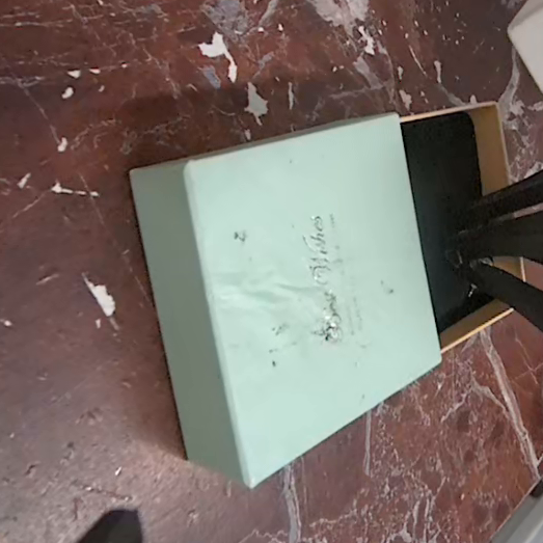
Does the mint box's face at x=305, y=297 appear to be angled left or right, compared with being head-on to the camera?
Right
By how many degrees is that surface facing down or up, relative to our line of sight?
4° down
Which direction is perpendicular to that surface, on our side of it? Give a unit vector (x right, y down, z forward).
x=0.62, y=0.03, z=-0.79
